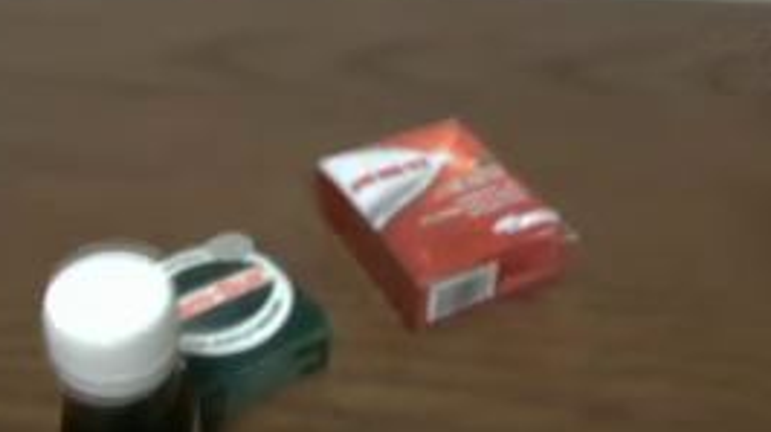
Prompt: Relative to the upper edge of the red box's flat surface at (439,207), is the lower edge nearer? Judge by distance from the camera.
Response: Yes

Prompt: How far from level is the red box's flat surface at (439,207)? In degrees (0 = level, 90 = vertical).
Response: 6 degrees

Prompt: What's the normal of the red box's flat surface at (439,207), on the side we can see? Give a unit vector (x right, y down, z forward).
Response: (0.00, -0.72, -0.70)

